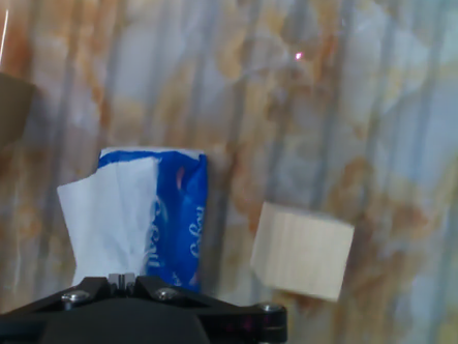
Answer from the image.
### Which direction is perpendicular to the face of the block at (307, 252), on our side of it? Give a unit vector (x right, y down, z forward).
[0.13, 0.05, -0.99]

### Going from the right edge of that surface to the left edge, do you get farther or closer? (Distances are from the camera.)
Closer.

